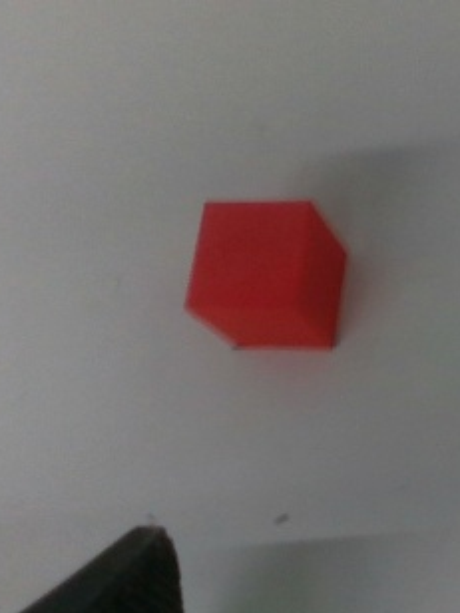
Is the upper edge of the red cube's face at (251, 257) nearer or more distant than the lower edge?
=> more distant
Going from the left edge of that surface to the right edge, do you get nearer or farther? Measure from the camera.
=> nearer
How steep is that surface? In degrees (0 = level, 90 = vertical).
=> 7°
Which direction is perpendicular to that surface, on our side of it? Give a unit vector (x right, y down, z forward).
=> [-0.36, -0.25, -0.90]
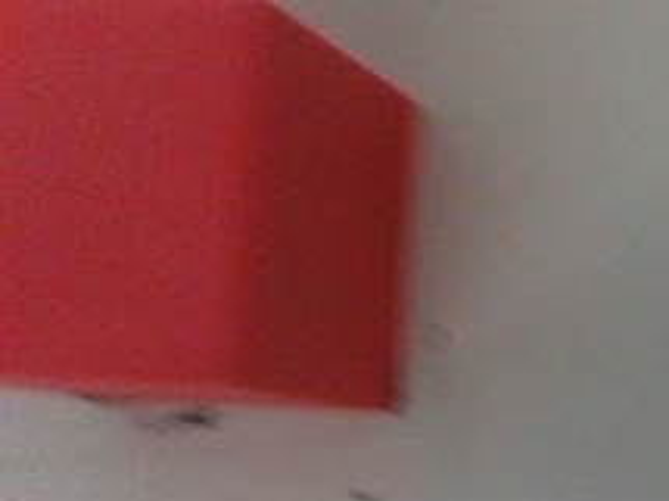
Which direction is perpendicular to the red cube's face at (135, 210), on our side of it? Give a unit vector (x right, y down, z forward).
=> [-0.26, -0.08, -0.96]
